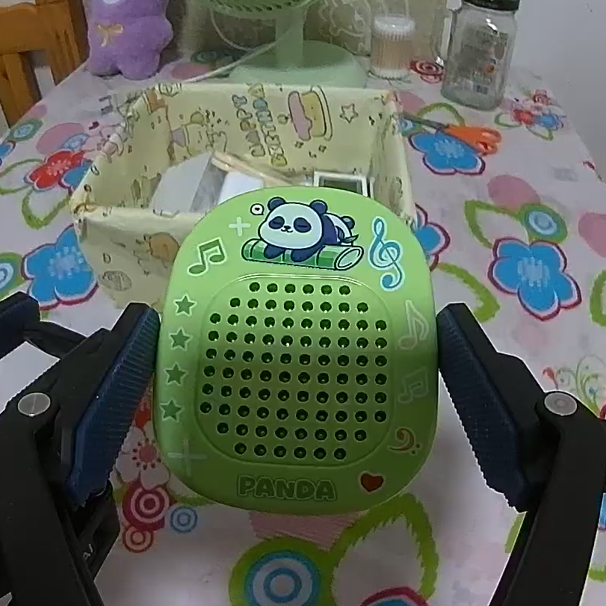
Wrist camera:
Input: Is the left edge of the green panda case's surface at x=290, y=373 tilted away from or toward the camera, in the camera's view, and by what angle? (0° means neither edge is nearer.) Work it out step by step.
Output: Normal (right, down, forward): [-0.01, -0.32, -0.95]
Result: 2° away
